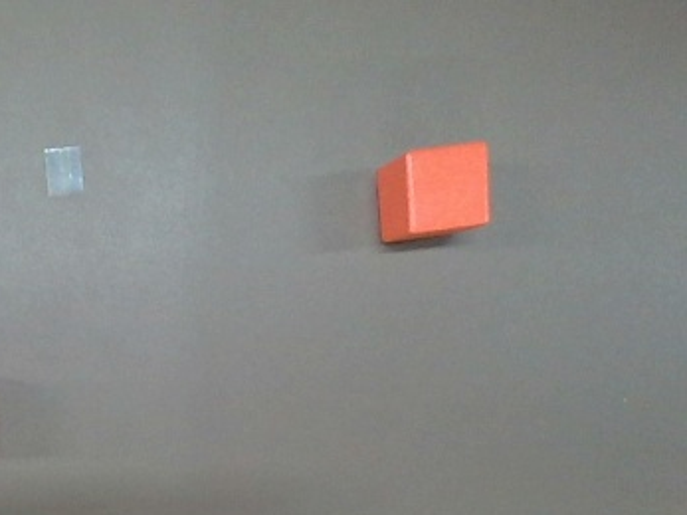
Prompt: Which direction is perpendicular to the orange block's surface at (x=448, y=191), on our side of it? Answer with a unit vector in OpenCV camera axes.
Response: [0.26, -0.11, -0.96]

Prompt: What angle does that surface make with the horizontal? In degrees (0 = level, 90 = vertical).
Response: 4 degrees

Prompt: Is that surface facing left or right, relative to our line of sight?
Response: Right

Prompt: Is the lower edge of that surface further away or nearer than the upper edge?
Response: Nearer

